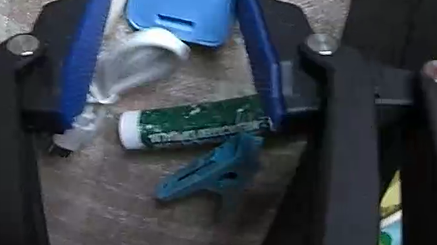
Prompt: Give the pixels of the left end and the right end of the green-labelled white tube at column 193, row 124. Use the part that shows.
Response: column 119, row 136 and column 266, row 107

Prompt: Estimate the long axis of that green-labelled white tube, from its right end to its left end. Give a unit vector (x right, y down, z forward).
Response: [-0.97, 0.22, 0.13]

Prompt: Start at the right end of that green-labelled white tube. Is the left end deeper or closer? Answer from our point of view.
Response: deeper

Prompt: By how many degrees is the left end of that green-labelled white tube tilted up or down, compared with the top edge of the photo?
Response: down by 11 degrees

